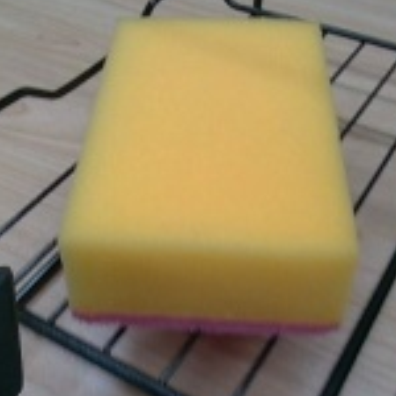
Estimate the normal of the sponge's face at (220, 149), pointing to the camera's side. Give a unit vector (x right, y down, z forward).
x=0.00, y=-0.73, z=-0.68
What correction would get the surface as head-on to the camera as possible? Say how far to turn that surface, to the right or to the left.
turn it left by 3°
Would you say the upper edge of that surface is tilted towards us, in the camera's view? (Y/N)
N
